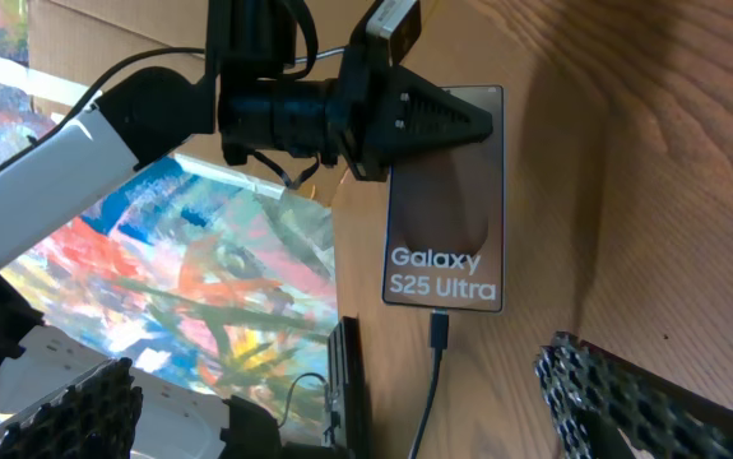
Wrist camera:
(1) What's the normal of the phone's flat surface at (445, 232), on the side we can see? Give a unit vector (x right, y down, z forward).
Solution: x=-0.17, y=-0.22, z=-0.96
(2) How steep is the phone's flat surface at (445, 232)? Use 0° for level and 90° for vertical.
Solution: 57 degrees
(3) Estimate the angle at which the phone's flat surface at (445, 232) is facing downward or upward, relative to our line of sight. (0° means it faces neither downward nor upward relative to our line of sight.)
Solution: 12 degrees up
